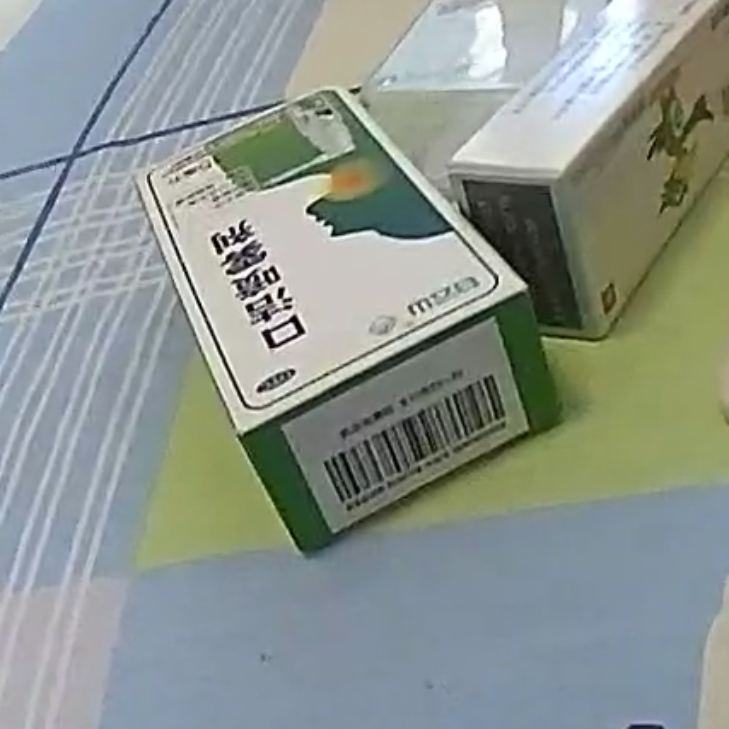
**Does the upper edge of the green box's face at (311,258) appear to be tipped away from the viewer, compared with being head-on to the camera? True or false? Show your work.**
Normal (right, down, forward): x=-0.31, y=-0.75, z=-0.58
Result: true

